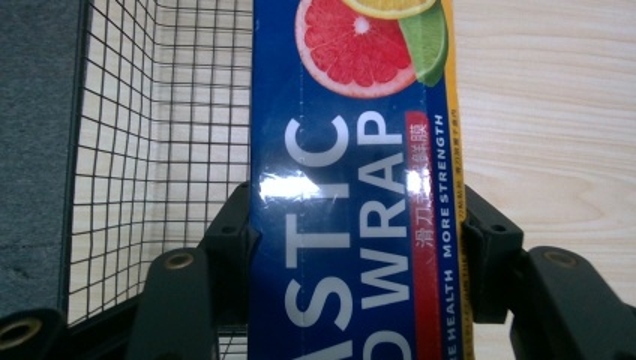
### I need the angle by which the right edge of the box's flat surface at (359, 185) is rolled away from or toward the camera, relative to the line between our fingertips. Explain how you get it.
Normal (right, down, forward): (0.02, -0.15, -0.99)
Line between the fingertips: (1.00, 0.00, 0.00)
Result: 1° away from the camera

